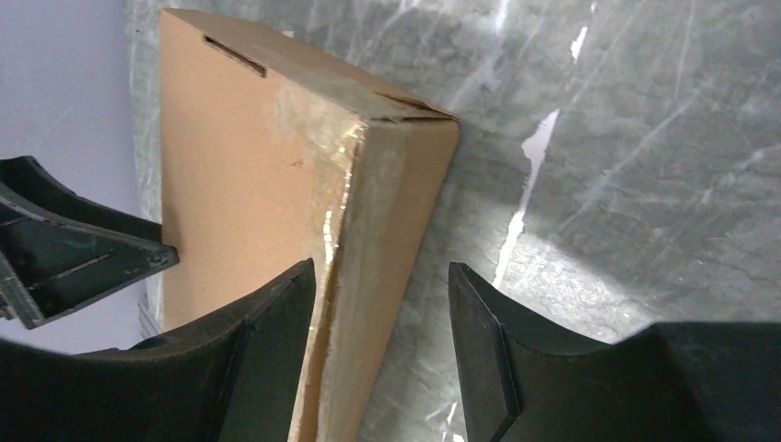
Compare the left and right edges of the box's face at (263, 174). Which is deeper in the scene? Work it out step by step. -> Normal (right, down, forward): [-0.68, 0.20, -0.71]
Result: left
